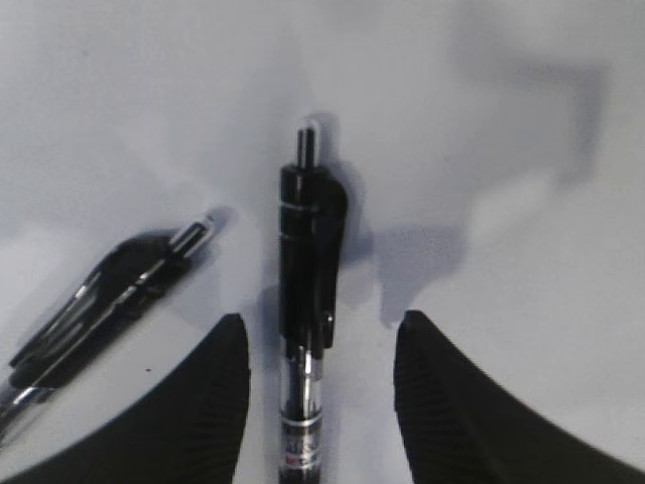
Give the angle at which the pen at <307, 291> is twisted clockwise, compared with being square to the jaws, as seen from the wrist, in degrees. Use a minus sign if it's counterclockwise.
3

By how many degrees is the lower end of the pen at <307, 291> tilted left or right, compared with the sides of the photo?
3 deg left.

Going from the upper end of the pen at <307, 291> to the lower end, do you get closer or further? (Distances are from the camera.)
Further.

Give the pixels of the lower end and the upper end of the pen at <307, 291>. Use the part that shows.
<298, 483> and <314, 120>

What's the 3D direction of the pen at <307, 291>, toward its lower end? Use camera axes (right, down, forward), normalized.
[-0.05, 0.95, 0.31]

